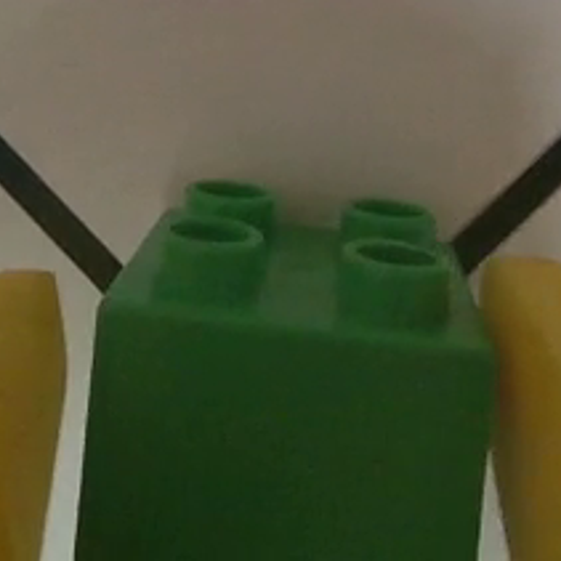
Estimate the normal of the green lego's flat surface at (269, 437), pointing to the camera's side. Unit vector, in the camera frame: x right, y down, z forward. x=0.01, y=0.23, z=-0.97
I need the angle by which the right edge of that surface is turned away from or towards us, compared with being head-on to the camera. 0°.
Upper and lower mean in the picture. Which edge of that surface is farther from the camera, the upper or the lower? Lower.
